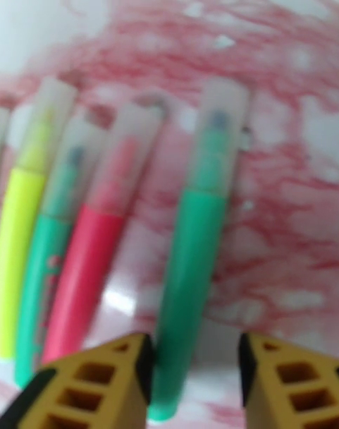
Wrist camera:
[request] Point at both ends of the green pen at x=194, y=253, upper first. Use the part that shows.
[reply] x=228, y=79 and x=158, y=422
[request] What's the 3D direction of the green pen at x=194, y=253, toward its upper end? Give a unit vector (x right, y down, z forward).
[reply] [0.19, -0.98, -0.07]
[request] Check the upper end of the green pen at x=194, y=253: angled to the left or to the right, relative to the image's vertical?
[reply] right
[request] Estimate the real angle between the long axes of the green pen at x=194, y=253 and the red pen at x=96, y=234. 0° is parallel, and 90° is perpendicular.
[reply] 12 deg
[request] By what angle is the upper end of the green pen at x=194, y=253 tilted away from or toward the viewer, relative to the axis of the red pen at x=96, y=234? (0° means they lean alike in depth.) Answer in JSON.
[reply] {"direction": "away", "degrees": 1}
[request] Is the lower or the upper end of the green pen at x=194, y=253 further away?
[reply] the lower end
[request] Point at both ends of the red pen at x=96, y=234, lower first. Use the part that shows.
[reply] x=57, y=368 and x=150, y=102
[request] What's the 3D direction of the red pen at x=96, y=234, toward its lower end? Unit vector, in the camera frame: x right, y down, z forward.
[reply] [-0.38, 0.92, 0.11]
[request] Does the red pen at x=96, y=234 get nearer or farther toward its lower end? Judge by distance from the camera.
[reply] farther
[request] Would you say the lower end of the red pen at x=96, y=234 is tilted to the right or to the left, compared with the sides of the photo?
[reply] left
